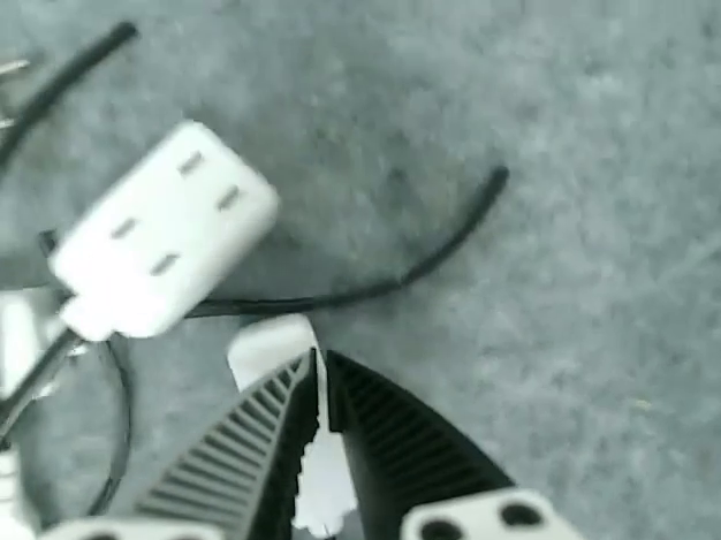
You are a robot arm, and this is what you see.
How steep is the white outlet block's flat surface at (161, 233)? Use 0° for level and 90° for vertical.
4 degrees

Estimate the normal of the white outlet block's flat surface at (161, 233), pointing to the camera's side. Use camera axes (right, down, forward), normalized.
(0.04, 0.04, -1.00)

